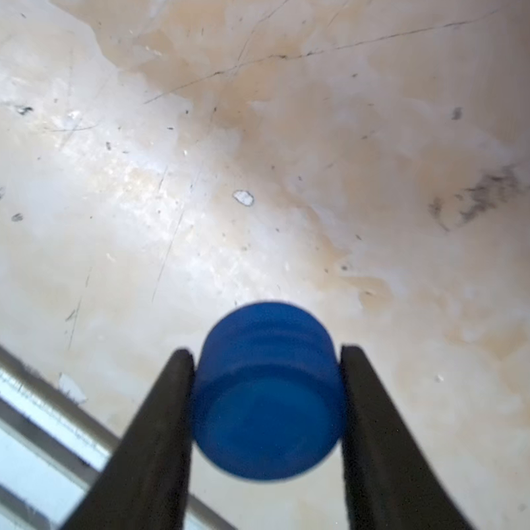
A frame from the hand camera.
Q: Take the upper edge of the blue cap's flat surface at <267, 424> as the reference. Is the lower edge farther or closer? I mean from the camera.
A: Farther
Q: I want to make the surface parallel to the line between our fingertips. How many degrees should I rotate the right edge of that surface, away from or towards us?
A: Turn it away from us by 1°
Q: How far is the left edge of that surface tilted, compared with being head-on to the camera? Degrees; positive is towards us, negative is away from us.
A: -2
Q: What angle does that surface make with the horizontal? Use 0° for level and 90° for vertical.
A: 7°
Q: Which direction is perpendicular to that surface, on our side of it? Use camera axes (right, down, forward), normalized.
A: [-0.03, 0.50, -0.87]
